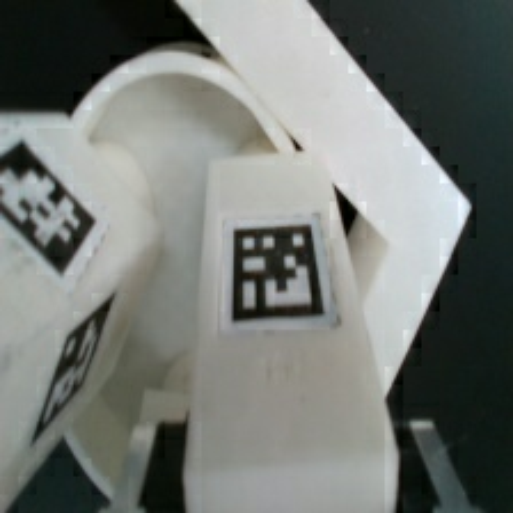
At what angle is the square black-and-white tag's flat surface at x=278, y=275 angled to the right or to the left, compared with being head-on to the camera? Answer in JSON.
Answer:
{"direction": "none", "degrees": 0}
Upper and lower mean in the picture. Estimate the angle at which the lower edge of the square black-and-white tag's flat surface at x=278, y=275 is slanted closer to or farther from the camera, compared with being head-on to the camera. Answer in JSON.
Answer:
{"direction": "closer", "degrees": 49}
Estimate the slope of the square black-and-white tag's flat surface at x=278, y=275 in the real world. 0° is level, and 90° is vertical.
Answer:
73°
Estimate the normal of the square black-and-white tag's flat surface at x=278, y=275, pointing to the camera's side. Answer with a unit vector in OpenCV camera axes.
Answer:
x=-0.04, y=-0.77, z=-0.63
